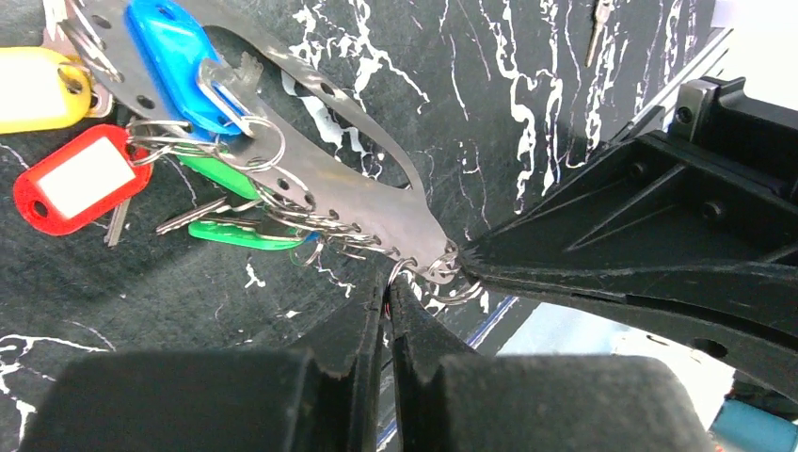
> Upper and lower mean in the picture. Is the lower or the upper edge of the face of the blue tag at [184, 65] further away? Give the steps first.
Normal (right, down, forward): [0.62, -0.27, -0.73]
Result: upper
